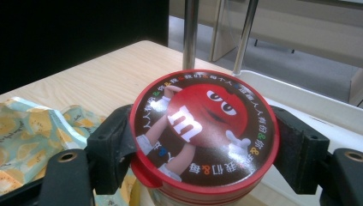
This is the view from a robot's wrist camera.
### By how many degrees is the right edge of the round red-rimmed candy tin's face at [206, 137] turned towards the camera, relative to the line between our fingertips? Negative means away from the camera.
-2

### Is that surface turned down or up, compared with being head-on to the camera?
up

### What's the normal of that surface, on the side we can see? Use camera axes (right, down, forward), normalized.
x=0.04, y=-0.61, z=-0.79

